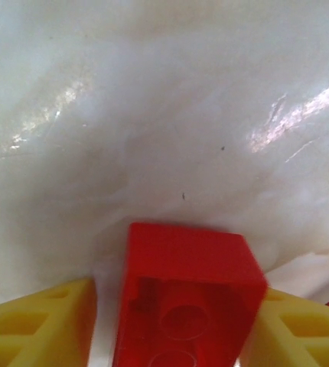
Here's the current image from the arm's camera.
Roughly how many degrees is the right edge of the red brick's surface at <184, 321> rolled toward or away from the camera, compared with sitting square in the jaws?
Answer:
2 degrees away
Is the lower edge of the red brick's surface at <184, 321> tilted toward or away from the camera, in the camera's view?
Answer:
Away
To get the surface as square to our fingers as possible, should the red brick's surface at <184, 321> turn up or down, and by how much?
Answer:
Turn it 1 degree up
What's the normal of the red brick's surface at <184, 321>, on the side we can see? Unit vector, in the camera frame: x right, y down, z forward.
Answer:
x=0.03, y=0.44, z=-0.90
